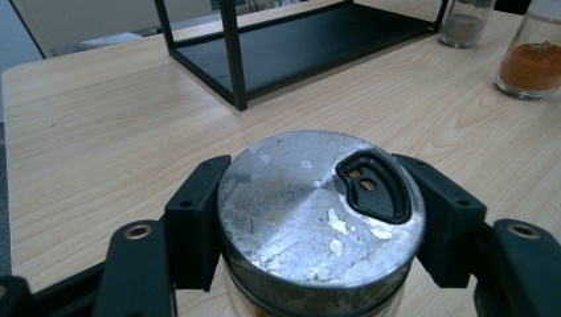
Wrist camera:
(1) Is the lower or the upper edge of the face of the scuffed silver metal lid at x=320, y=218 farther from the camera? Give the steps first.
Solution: Normal (right, down, forward): [-0.02, -0.74, -0.67]
Result: the upper edge
